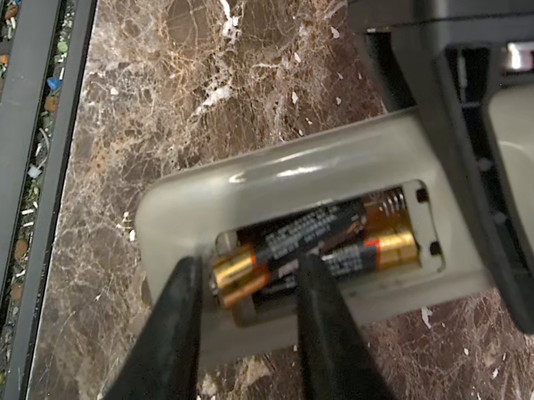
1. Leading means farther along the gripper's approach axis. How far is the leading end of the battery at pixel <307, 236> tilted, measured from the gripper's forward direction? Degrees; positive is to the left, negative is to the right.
-74
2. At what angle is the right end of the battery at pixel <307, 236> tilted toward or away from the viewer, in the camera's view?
away by 9 degrees
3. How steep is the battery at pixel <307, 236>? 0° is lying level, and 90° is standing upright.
11 degrees
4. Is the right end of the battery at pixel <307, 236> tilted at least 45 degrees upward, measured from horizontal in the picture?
nope
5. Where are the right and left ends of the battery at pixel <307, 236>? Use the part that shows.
<403, 194> and <210, 278>
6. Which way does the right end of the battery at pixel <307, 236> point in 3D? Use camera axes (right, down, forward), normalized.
(0.93, -0.35, 0.09)
